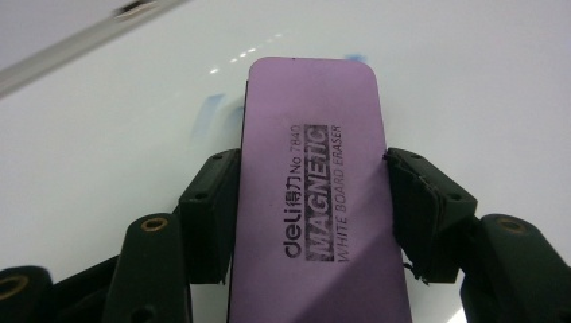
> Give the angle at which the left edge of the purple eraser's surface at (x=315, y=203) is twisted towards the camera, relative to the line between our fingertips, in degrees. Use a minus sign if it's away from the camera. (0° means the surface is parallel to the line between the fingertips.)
2
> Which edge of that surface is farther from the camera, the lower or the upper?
Upper
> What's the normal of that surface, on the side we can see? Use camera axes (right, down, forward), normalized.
(0.03, -0.41, -0.91)
